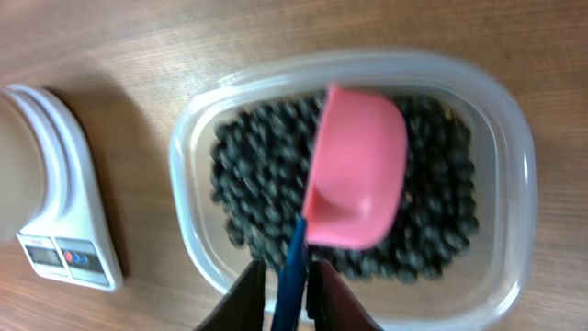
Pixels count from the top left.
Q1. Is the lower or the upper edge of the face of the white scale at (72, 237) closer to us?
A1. the upper edge

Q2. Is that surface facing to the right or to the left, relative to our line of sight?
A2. to the left

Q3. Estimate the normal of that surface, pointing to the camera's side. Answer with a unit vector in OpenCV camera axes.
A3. (-0.37, 0.29, -0.88)

